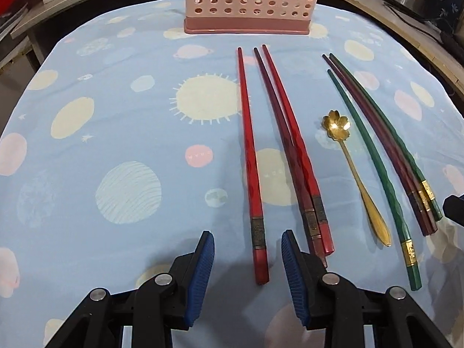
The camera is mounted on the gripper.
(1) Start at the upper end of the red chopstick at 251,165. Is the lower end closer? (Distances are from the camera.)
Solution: yes
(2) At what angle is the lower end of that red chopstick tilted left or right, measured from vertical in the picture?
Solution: 6° right
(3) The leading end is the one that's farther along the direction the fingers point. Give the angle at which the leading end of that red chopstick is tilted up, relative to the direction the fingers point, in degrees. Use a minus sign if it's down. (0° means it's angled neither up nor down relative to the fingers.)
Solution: 45
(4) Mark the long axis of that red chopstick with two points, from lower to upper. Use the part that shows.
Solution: 262,284 and 239,47
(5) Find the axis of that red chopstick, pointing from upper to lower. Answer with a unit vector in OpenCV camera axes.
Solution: [0.04, 0.86, -0.51]
